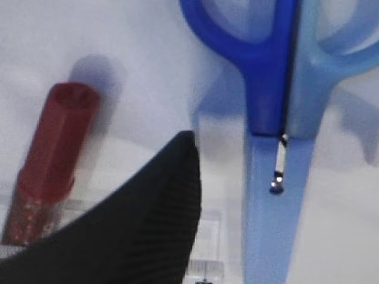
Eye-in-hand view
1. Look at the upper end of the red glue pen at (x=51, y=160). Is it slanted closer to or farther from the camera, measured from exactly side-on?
closer to the camera
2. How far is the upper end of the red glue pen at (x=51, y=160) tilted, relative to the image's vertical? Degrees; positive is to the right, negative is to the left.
19
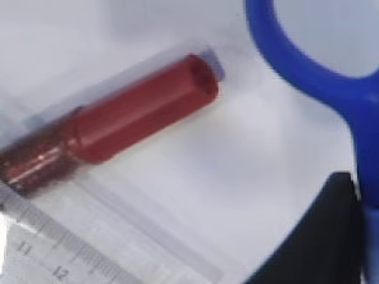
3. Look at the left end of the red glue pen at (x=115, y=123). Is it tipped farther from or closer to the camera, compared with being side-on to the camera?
farther from the camera
